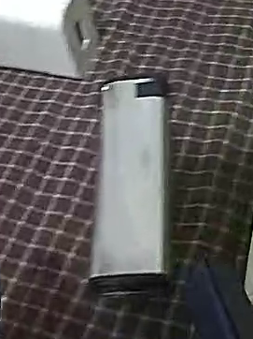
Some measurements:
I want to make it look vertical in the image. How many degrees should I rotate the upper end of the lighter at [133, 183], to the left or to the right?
Turn it left by 1 degree.
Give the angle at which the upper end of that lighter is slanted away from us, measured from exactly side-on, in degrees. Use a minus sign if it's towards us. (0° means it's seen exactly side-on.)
39
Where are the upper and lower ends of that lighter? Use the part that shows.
[135, 74] and [130, 292]
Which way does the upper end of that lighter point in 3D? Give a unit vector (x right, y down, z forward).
x=0.03, y=-0.78, z=0.62
